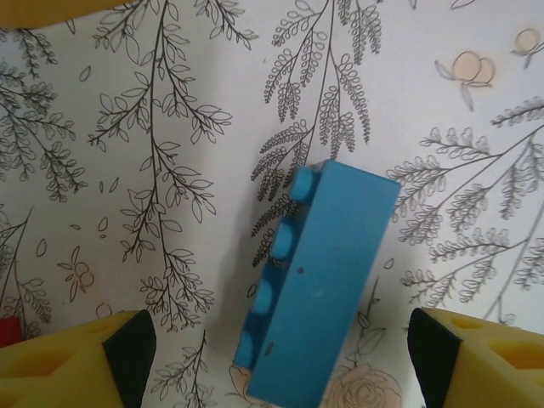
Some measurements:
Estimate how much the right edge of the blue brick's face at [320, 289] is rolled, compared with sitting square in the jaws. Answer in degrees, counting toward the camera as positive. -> 0
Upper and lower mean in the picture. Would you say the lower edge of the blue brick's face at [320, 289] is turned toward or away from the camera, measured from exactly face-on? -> away
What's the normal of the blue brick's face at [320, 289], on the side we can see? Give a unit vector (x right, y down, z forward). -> x=-0.02, y=0.09, z=-1.00
